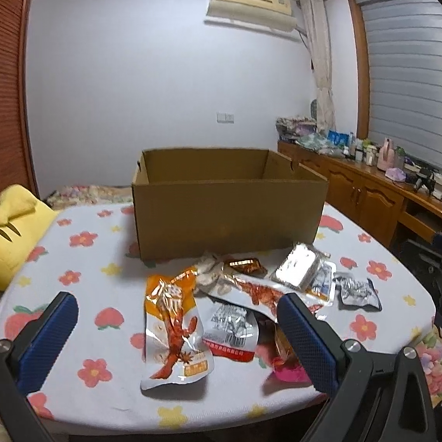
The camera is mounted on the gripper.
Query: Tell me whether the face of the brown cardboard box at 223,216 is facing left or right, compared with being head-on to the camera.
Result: right
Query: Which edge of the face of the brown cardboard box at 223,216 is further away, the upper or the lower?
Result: lower
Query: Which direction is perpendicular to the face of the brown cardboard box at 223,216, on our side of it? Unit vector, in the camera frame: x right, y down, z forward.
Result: [0.25, 0.51, -0.83]
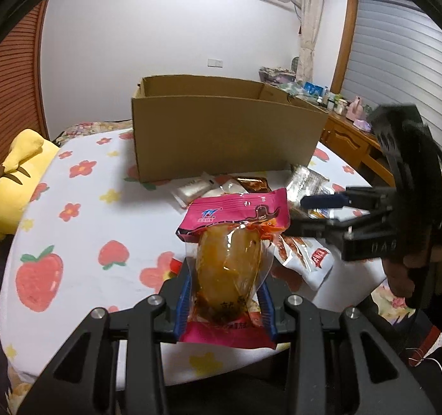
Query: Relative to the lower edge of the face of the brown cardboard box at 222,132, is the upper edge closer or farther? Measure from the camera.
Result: closer
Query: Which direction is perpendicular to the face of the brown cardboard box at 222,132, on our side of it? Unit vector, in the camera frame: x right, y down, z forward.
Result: [0.31, 0.72, -0.62]
